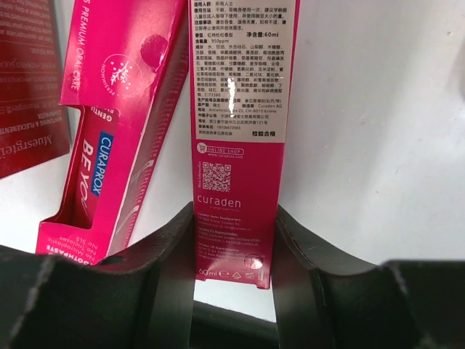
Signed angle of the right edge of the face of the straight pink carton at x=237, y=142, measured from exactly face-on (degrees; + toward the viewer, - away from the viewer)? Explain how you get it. Normal (right, down, forward): x=-0.12, y=0.34, z=-0.93
Result: 6
